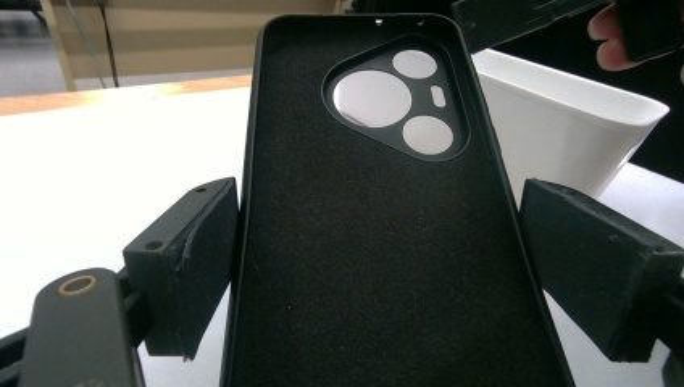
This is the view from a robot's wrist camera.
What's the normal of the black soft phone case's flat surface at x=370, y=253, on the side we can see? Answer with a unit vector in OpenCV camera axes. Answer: x=0.01, y=-0.45, z=-0.89
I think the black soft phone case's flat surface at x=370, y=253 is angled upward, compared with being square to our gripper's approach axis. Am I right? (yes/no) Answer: yes
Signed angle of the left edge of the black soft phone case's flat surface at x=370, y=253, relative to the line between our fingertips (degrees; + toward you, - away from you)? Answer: 0
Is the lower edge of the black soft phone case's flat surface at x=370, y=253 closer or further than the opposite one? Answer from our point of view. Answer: closer
